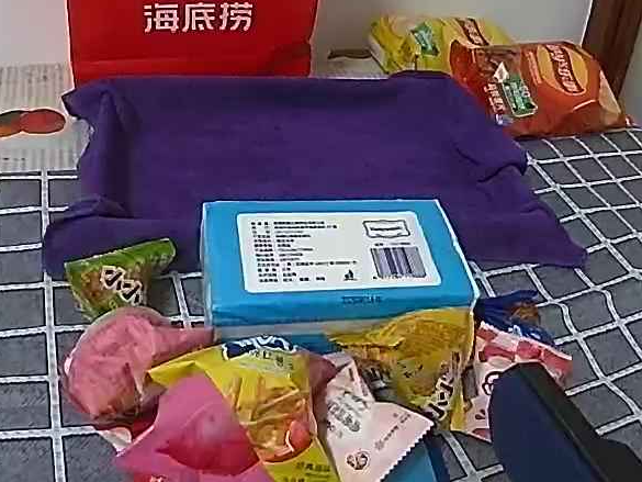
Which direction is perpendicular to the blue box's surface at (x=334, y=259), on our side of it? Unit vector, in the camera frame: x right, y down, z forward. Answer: (0.14, -0.71, -0.69)
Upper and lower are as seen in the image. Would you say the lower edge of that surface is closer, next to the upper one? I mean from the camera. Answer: yes
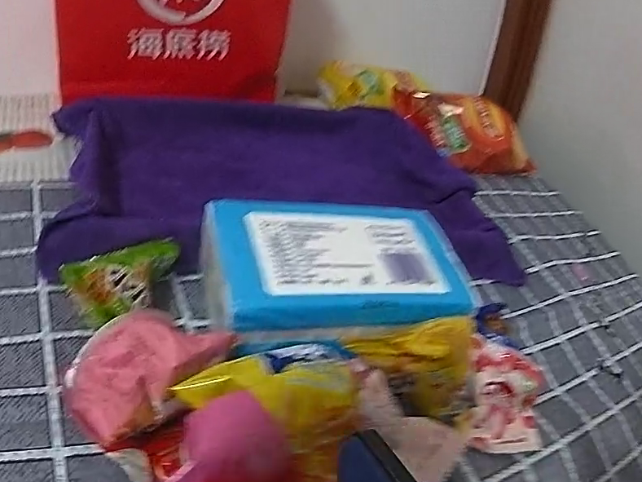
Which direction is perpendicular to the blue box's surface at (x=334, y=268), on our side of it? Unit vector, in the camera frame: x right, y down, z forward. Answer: (0.28, -0.73, -0.62)
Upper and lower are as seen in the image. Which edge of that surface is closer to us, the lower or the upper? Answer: lower
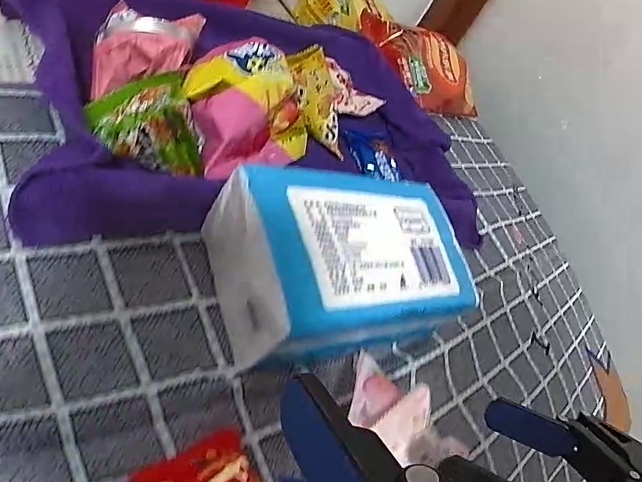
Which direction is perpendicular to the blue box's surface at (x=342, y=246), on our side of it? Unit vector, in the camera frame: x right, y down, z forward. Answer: (0.57, -0.49, -0.67)
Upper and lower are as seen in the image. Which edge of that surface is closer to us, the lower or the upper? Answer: lower
